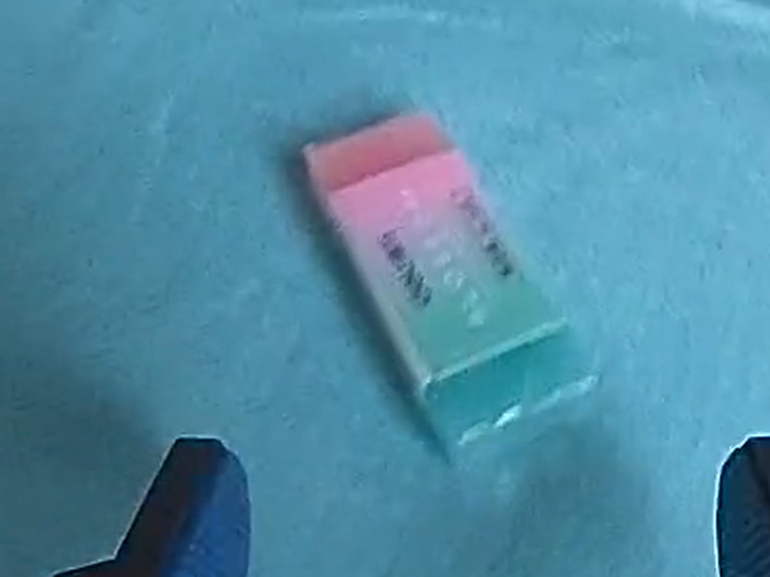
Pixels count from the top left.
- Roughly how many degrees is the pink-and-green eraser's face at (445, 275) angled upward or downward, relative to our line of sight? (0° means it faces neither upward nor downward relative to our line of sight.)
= 32 degrees up.
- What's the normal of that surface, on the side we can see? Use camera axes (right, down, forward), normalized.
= x=0.02, y=-0.52, z=-0.85
